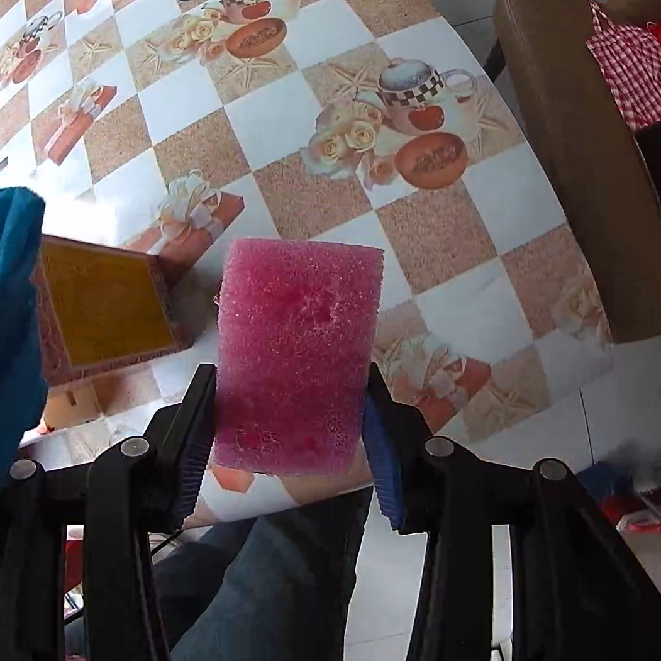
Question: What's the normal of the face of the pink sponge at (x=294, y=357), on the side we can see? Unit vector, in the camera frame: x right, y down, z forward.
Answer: (0.05, 0.14, -0.99)

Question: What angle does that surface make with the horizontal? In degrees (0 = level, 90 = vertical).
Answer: 8 degrees.

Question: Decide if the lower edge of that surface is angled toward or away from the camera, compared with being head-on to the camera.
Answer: Away.

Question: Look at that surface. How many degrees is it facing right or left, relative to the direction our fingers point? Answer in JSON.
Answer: {"direction": "left", "degrees": 4}

